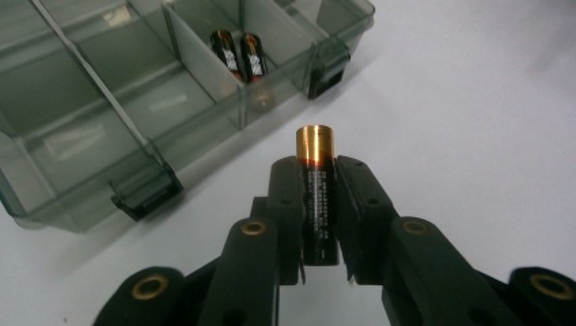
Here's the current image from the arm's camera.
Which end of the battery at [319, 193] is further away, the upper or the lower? The upper end.
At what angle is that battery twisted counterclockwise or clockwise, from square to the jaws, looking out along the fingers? 0 deg.
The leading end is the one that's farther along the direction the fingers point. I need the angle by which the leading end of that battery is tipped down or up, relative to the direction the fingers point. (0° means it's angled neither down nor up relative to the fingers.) Up by 56 deg.
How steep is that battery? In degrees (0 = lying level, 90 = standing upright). 6 deg.
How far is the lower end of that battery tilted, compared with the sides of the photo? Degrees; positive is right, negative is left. 2
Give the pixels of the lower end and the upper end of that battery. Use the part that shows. [322, 265] and [317, 125]
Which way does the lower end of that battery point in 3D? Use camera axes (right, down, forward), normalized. (0.01, 0.96, -0.28)
